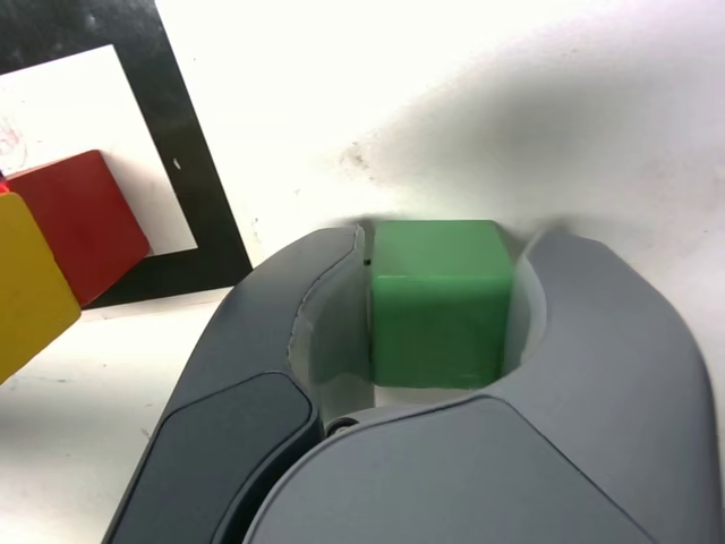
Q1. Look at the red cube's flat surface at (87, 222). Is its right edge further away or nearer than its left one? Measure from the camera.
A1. further away

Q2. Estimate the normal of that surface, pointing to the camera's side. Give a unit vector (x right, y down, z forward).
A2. x=0.96, y=-0.16, z=-0.21

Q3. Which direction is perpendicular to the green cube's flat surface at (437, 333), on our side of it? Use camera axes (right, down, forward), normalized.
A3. x=-0.09, y=0.38, z=-0.92

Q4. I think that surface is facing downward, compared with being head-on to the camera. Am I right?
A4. yes

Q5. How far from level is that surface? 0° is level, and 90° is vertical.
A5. 6°

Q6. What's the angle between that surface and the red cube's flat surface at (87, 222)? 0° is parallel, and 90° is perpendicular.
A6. 87°

